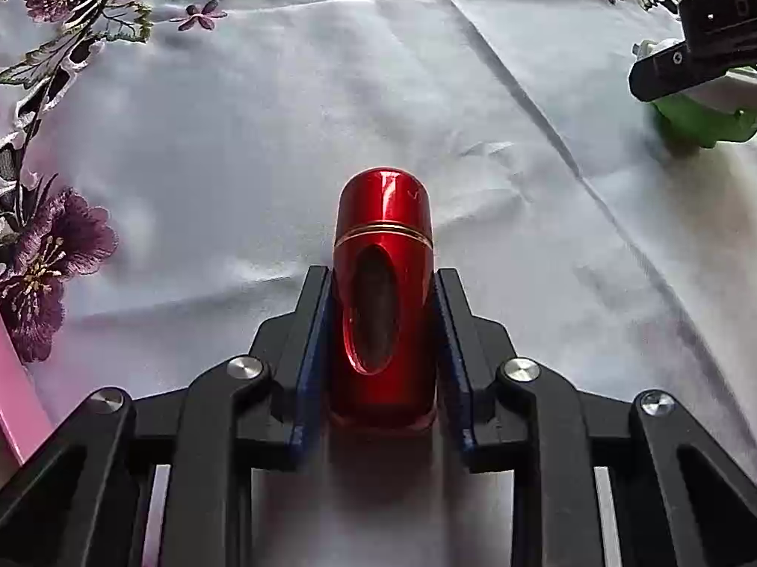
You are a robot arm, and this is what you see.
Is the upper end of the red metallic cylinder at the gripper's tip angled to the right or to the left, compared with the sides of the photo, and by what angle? left by 2 deg
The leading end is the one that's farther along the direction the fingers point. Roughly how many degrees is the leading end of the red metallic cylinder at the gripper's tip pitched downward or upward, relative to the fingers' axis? up by 34 deg
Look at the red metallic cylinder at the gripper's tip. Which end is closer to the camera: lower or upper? lower
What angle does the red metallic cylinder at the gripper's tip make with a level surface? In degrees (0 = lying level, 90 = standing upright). 0 deg
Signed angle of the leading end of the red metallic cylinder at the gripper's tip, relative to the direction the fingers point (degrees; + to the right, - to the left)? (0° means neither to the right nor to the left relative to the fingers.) -1
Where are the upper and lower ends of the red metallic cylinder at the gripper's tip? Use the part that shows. (380, 168) and (387, 430)
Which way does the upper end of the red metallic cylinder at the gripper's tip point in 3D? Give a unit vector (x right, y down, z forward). (-0.02, -0.90, 0.43)
